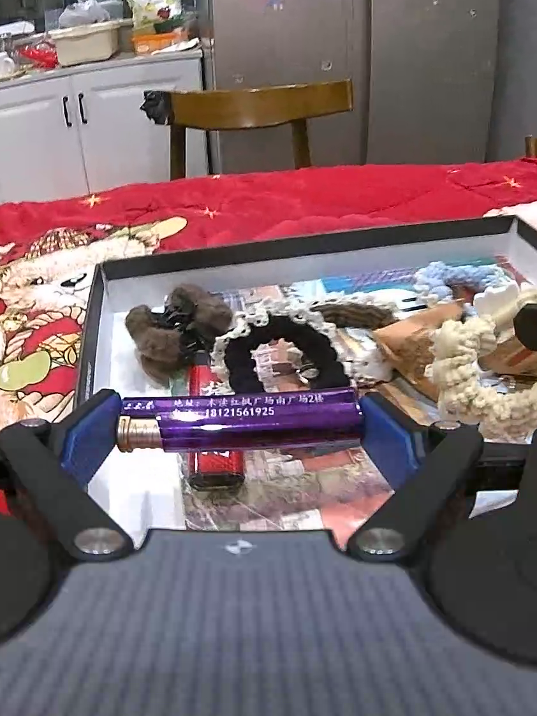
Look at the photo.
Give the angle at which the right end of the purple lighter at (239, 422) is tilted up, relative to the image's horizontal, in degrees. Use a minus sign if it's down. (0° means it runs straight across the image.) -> 2
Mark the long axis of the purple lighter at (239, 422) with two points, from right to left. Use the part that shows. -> (361, 414) and (117, 424)
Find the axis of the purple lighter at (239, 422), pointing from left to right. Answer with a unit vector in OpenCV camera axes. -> x=1.00, y=-0.05, z=0.04
